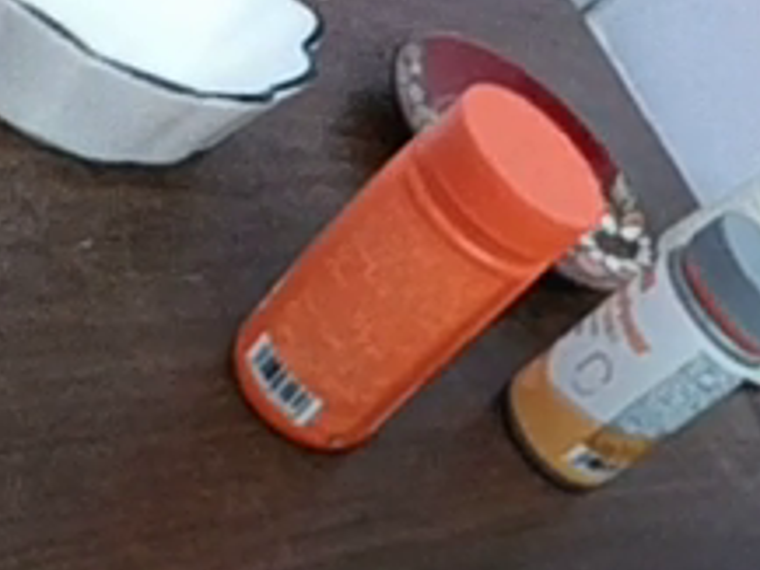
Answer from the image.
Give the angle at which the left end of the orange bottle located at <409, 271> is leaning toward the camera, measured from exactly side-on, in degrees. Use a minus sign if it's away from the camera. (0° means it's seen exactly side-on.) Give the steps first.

Ends: left <267, 421>; right <562, 131>
Axis, right to left (right, down, forward): [-0.61, 0.62, 0.49]
Result: -29

